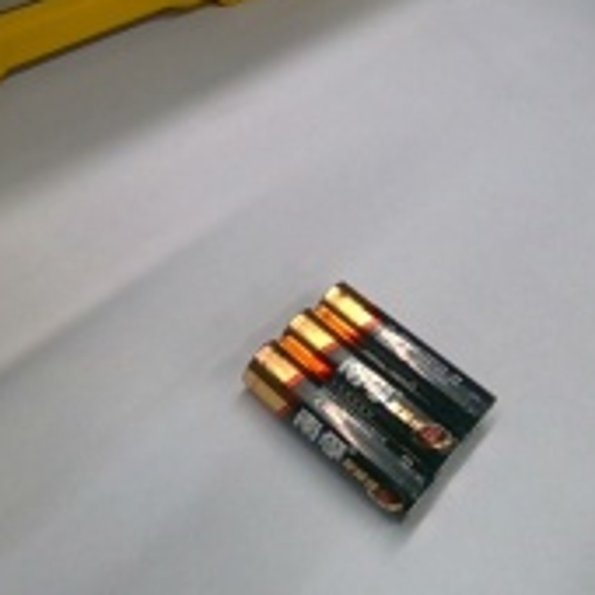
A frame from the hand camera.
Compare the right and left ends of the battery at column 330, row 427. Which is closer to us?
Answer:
Right.
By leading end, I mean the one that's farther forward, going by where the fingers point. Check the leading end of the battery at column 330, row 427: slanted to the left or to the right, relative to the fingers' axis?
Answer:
Left.
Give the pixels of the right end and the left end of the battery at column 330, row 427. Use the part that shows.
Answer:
column 416, row 501 and column 251, row 359
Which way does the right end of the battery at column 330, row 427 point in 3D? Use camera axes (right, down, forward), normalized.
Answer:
x=0.76, y=0.58, z=-0.29
